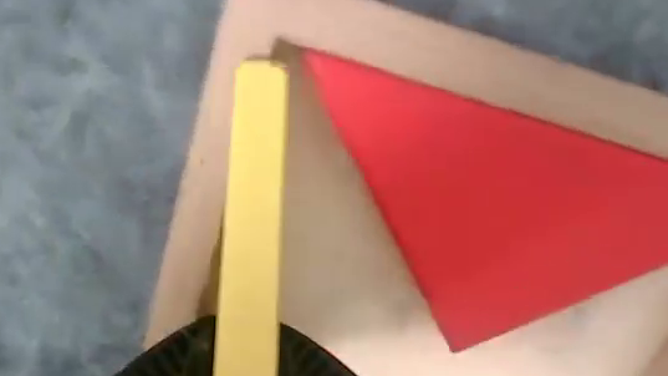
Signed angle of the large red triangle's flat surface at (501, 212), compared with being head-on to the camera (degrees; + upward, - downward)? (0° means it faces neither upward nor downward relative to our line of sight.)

-24

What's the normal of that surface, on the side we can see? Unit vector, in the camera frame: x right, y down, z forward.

x=0.04, y=0.34, z=-0.94

